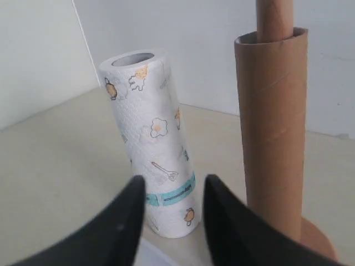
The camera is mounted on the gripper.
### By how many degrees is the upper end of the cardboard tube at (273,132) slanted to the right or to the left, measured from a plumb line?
1° left

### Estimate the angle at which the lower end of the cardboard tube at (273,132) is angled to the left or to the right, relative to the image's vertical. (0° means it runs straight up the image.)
2° right

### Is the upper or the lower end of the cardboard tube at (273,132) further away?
lower

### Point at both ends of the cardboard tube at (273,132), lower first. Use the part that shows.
(277,238) and (270,29)

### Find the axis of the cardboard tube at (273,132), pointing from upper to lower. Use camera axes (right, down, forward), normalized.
x=0.18, y=0.86, z=0.47

